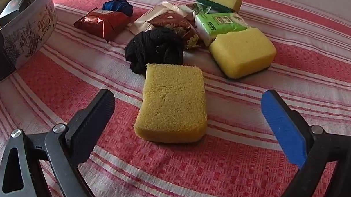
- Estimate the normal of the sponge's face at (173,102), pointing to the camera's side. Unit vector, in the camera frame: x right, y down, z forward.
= (-0.02, -0.51, -0.86)
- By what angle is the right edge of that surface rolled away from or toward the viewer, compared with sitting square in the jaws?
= Away by 1°.
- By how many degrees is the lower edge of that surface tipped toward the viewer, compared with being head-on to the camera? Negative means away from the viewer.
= 30
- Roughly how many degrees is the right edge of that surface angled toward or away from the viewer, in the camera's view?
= Toward by 2°.
